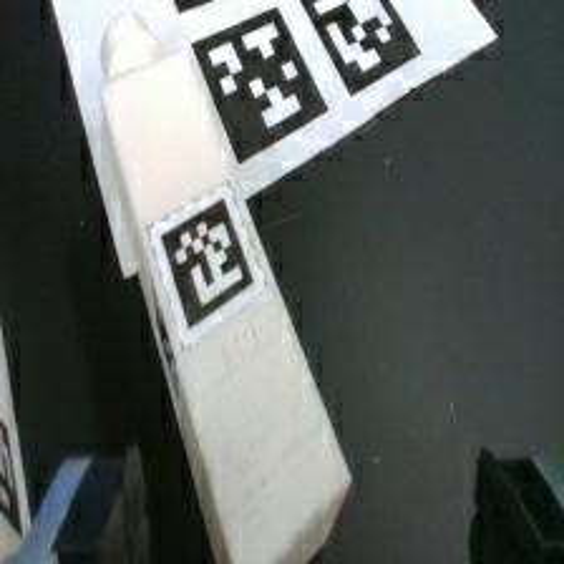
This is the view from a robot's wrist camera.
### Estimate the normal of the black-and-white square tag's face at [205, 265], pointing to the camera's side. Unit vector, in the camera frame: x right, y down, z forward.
x=0.11, y=-0.58, z=-0.81

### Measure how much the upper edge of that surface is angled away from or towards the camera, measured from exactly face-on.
37 deg away from the camera

